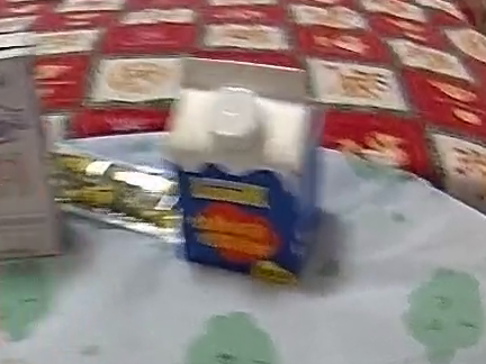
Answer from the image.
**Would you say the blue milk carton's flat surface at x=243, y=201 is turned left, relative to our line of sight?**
yes

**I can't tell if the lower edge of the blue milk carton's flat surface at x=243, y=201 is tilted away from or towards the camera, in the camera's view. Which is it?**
away from the camera

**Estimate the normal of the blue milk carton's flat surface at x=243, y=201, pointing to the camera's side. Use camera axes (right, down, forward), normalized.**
[-0.26, 0.52, -0.82]

